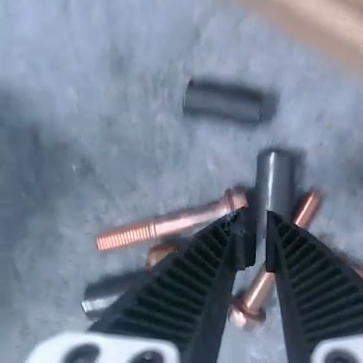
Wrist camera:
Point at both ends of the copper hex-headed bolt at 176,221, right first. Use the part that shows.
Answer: 247,201 and 96,245
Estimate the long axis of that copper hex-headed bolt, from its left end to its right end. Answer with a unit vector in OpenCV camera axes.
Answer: x=0.92, y=-0.27, z=-0.28
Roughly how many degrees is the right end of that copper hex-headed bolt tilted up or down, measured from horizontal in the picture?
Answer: up by 16°
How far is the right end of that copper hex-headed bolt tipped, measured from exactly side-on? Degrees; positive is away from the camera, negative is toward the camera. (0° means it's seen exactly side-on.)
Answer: -19
